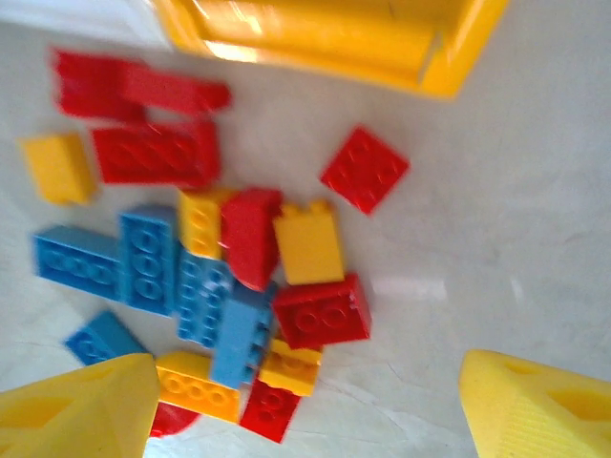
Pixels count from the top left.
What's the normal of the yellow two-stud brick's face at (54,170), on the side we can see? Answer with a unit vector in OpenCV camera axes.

(-0.22, 0.36, -0.91)

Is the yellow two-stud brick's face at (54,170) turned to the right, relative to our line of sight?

no

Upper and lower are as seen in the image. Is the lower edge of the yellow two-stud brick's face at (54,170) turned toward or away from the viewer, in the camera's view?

away

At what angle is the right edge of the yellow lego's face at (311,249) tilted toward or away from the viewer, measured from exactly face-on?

toward by 11 deg

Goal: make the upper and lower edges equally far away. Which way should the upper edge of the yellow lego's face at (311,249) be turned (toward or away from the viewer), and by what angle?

turn it away from the viewer by 24 deg

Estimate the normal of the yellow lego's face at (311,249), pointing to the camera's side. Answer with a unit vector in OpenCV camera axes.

(-0.19, 0.36, -0.91)

